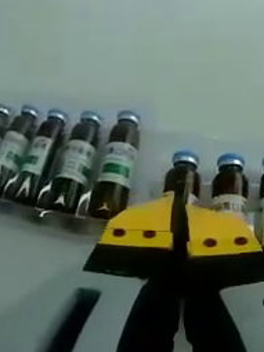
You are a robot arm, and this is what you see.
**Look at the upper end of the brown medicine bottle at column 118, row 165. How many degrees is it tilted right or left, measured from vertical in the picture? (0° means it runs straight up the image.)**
14° right.

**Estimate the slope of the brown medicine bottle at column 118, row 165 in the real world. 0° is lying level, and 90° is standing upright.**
1°.

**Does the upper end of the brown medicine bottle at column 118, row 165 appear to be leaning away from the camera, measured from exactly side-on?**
Yes.

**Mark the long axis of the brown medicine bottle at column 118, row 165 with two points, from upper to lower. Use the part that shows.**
column 132, row 112 and column 104, row 219

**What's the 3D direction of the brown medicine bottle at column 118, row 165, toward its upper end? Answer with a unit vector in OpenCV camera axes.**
(0.19, -0.86, 0.47)

